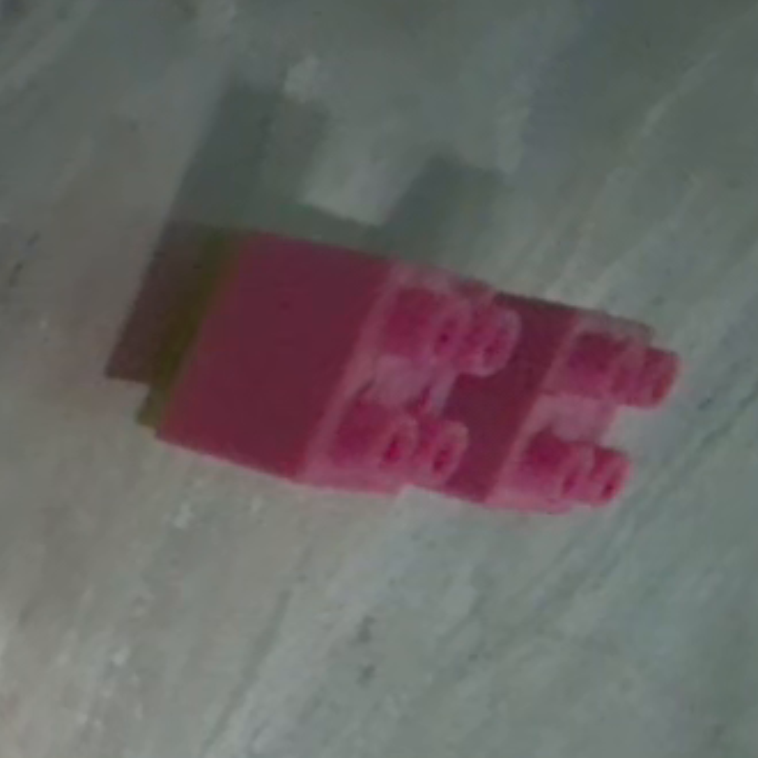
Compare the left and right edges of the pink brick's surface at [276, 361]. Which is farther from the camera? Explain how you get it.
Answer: Normal (right, down, forward): [-0.39, -0.12, -0.91]
Result: left
